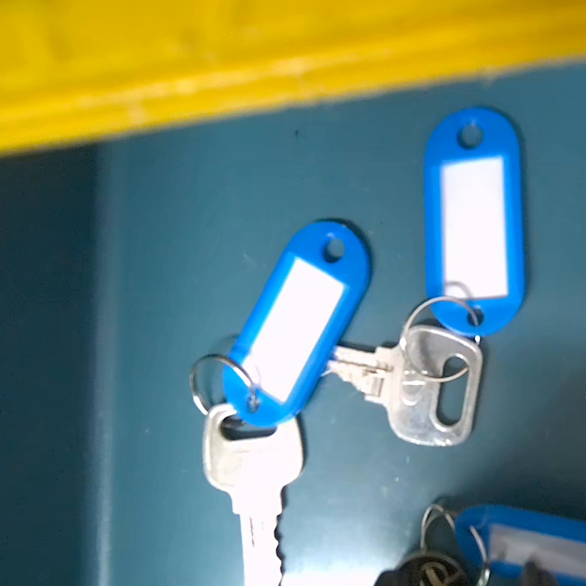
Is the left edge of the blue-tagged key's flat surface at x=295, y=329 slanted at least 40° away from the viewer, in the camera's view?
No
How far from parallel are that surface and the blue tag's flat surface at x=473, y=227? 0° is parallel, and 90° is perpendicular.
4°
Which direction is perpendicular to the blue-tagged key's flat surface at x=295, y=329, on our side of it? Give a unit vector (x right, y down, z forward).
x=-0.44, y=-0.11, z=-0.89
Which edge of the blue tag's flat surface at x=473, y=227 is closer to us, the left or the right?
The right edge
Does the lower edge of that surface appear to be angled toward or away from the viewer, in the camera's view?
Toward the viewer
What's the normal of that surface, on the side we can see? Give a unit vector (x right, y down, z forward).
x=-0.49, y=-0.15, z=-0.86
